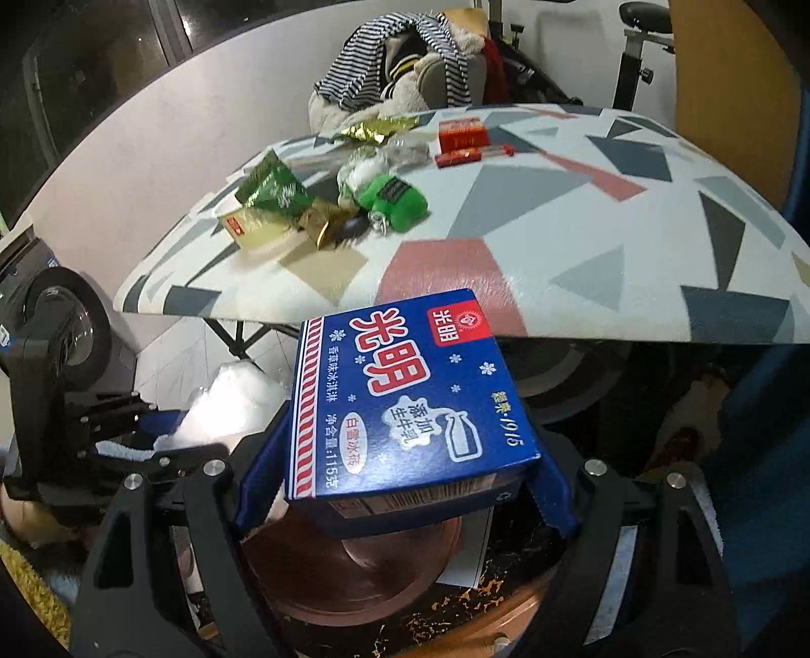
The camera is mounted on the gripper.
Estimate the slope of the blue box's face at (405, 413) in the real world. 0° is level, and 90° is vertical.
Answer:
7°.
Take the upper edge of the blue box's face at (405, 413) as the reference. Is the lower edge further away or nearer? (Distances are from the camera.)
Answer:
Nearer.
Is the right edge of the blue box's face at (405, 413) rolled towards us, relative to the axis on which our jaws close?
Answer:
Yes.
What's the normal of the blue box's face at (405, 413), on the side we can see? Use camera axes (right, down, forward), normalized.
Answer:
(-0.14, -0.71, -0.69)
